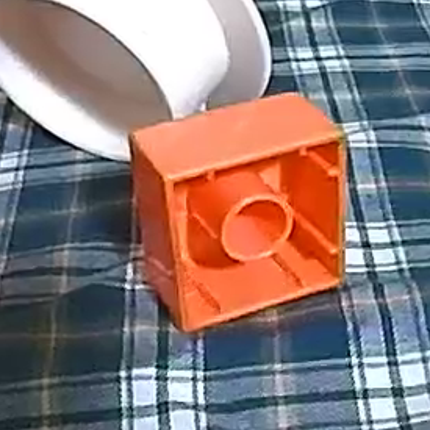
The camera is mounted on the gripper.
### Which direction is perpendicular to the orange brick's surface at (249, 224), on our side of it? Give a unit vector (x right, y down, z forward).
(0.38, 0.42, -0.82)

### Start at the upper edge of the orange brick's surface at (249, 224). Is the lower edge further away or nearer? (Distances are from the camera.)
Further away.

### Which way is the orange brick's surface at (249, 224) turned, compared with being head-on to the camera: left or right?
Right.

